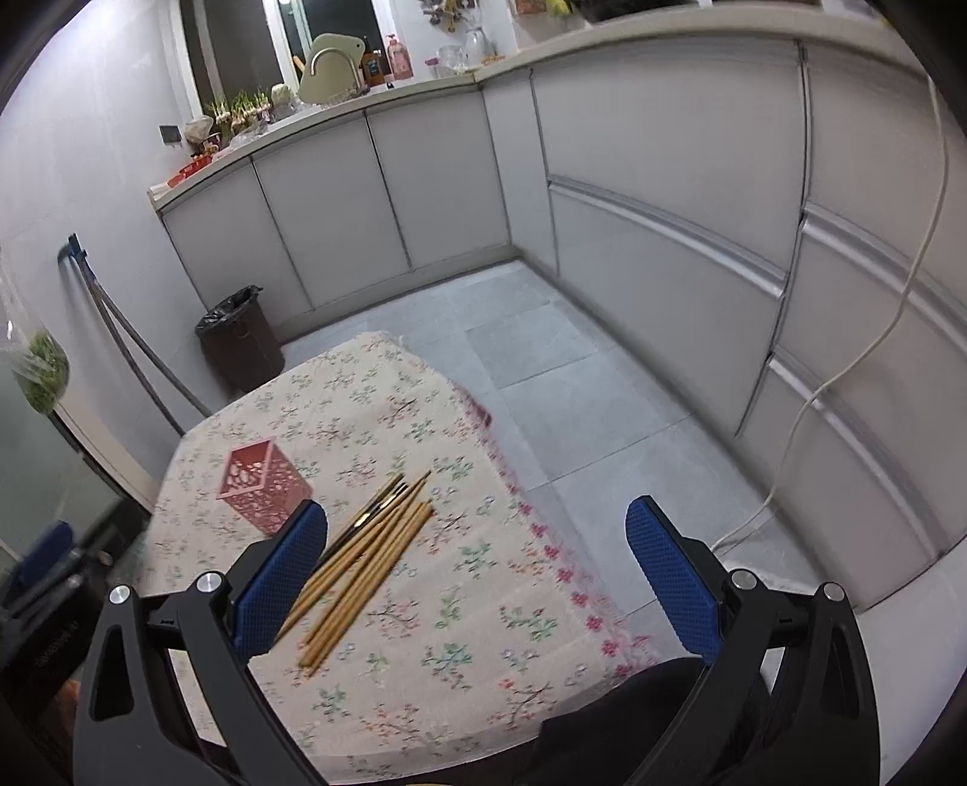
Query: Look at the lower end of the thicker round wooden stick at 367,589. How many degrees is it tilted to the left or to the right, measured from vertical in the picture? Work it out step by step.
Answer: Ends: lower 307,673; upper 428,503
Result: Left by 35°.
